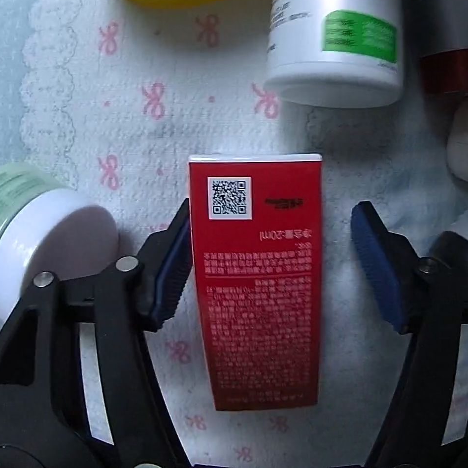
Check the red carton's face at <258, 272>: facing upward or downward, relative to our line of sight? downward
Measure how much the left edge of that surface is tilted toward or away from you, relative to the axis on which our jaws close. 6 degrees toward me
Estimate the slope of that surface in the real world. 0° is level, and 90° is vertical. 3 degrees
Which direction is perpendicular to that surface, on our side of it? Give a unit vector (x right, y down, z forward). (-0.03, 0.25, -0.97)
